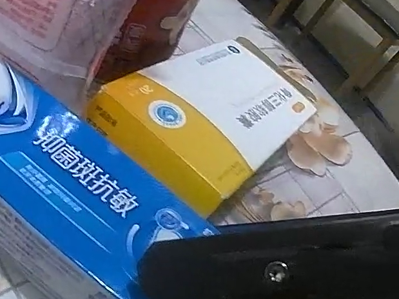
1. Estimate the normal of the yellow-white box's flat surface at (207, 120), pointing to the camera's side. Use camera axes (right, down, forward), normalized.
[0.42, -0.63, -0.65]
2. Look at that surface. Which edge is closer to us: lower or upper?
Lower.
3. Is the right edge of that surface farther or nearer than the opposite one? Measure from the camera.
Farther.
